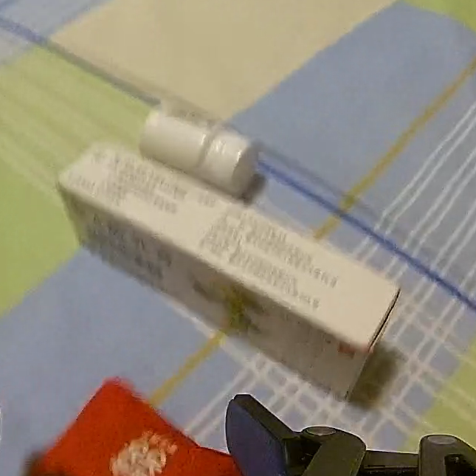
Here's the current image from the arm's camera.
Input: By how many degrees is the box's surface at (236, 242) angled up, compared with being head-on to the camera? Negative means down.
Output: 34
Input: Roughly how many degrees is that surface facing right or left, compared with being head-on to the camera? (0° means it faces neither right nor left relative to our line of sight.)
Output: Left by 3 degrees.
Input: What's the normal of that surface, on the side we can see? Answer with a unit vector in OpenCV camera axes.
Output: (-0.05, -0.57, -0.82)
